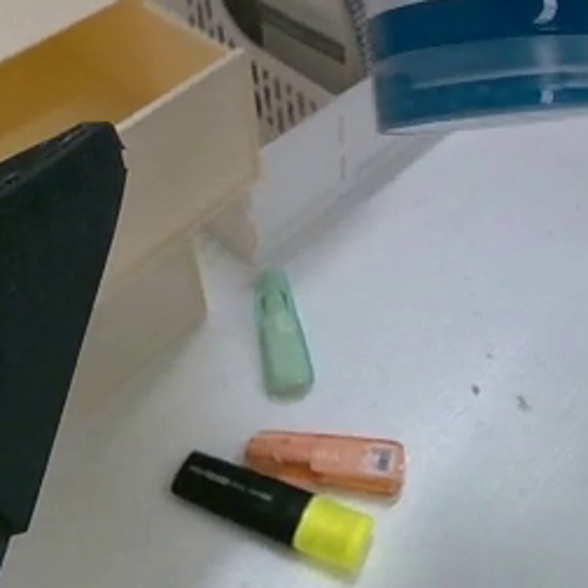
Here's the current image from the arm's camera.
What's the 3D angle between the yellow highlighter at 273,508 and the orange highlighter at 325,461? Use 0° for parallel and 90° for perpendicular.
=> 12°
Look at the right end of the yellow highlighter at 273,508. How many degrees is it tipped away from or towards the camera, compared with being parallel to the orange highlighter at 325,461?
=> towards by 2°
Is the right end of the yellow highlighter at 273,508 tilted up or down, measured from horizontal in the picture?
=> down
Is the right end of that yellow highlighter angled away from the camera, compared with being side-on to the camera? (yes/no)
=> no
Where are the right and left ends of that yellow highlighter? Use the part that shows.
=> 368,549 and 179,467
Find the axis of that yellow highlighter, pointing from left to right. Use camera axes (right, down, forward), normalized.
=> (0.88, 0.31, -0.36)
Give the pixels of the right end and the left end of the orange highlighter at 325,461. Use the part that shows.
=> 404,473 and 246,449
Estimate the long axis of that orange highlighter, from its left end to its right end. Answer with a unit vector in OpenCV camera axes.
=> (0.95, 0.13, -0.28)
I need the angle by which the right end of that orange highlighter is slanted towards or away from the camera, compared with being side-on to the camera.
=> towards by 13°
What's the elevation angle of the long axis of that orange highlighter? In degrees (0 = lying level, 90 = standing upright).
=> 4°
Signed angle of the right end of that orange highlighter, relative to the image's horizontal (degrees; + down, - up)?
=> 9
